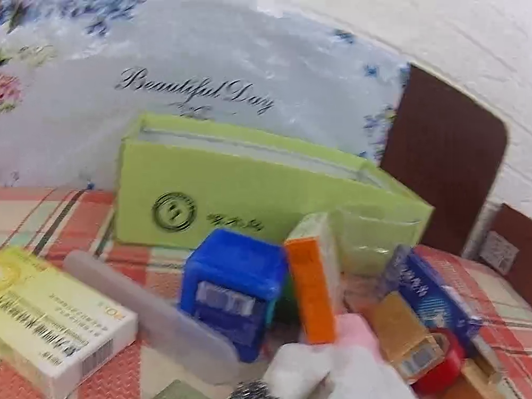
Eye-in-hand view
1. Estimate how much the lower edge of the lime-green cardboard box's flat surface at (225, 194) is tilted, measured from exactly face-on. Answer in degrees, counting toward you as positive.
-21
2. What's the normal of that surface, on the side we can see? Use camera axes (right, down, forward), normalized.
[0.18, 0.37, -0.91]
